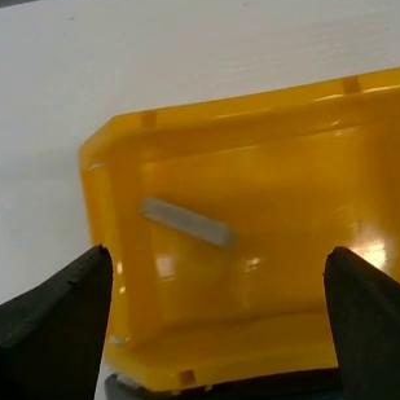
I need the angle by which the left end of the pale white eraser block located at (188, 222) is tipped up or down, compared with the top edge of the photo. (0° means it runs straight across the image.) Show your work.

Ends: left (141, 204); right (235, 239)
Result: 21 degrees up

